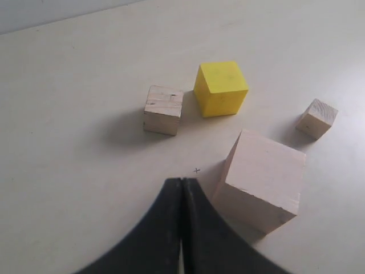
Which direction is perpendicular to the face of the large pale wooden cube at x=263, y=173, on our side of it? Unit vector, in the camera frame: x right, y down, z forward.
x=0.15, y=-0.51, z=-0.84

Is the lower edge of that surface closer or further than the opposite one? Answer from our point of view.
Closer.

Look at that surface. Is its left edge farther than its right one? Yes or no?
No.

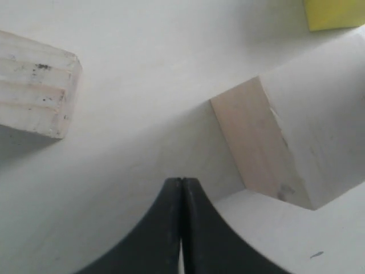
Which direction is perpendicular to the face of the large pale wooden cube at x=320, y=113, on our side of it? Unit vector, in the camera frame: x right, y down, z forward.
x=0.24, y=-0.04, z=-0.97

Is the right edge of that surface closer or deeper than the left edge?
Deeper.

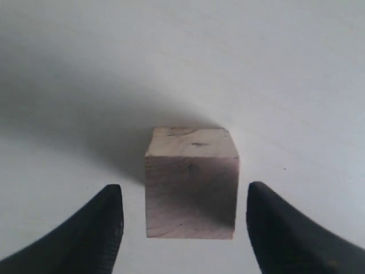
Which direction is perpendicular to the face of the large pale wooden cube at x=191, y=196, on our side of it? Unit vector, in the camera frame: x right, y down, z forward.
x=-0.01, y=0.29, z=-0.96

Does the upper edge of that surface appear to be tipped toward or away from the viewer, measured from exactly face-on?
Toward the viewer.

